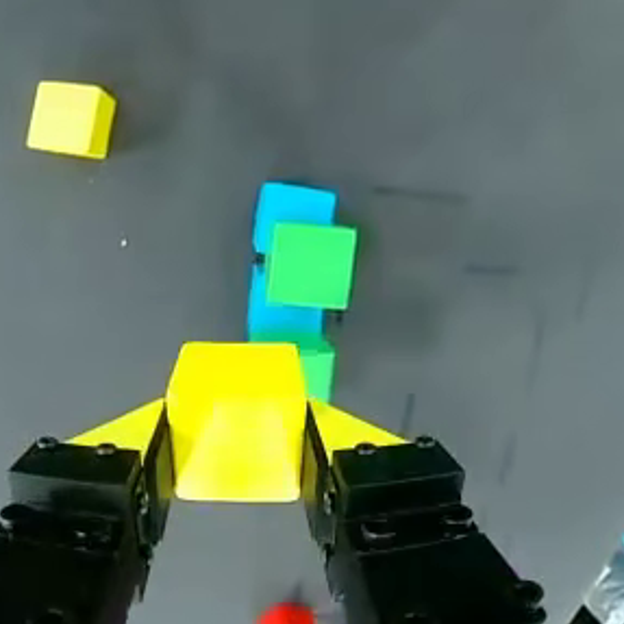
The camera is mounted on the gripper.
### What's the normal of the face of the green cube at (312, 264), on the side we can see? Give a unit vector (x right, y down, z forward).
(0.17, 0.26, -0.95)

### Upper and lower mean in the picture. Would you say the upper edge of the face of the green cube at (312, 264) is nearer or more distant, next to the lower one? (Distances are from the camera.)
nearer

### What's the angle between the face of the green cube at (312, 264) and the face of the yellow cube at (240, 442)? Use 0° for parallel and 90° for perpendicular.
2 deg

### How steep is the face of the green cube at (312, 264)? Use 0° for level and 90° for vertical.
0 deg

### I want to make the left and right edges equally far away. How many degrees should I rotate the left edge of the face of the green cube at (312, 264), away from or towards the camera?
turn it 10 deg away from the camera

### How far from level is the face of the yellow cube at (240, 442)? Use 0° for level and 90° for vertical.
2 deg

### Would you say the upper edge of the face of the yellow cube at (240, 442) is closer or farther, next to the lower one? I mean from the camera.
closer

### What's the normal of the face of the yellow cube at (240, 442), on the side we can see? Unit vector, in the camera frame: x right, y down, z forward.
(0.14, 0.29, -0.95)

